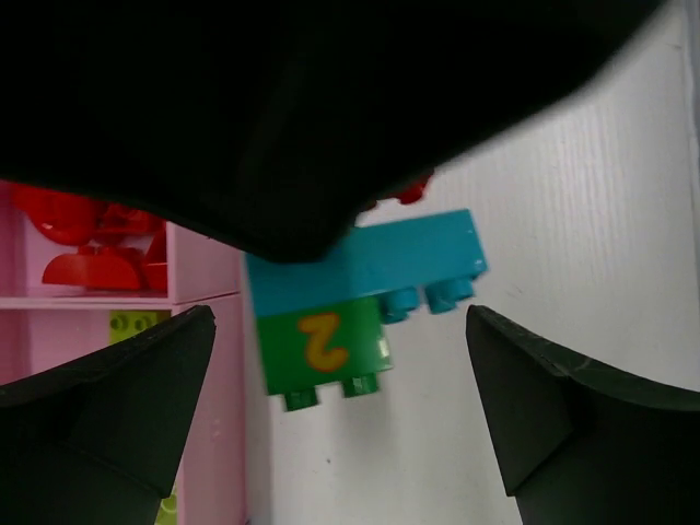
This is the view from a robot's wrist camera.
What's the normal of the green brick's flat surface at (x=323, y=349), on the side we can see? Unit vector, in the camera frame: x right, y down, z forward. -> (0.06, -0.22, -0.97)
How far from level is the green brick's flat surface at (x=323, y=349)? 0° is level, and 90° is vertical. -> 18 degrees
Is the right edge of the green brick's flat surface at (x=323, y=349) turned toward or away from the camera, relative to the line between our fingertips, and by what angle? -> 4 degrees away from the camera
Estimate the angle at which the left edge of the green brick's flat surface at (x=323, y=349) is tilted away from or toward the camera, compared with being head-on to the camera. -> 0 degrees
